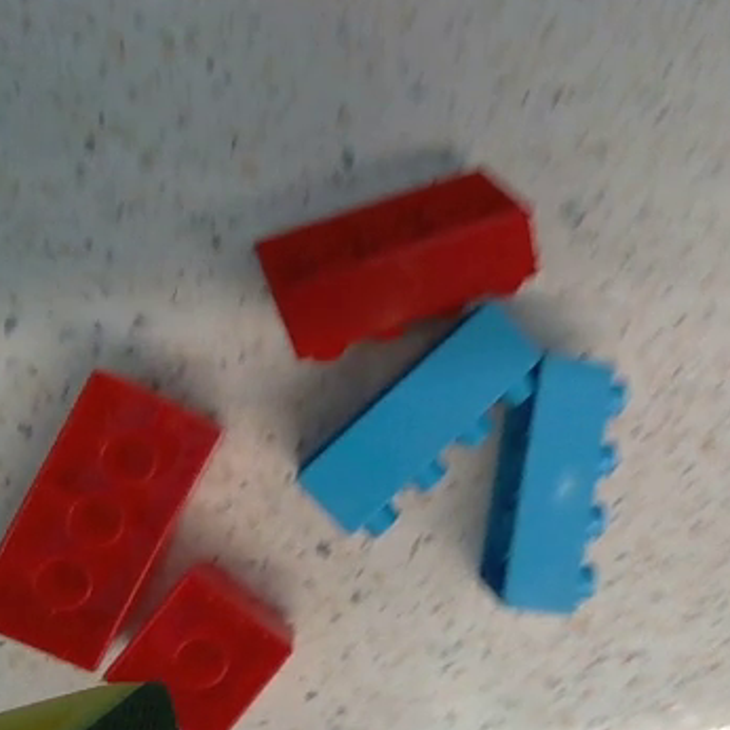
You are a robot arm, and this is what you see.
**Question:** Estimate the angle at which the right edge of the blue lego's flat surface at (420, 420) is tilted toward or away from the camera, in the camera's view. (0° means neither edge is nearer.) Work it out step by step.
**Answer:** Normal (right, down, forward): [0.05, -0.04, -1.00]
Result: away by 7°

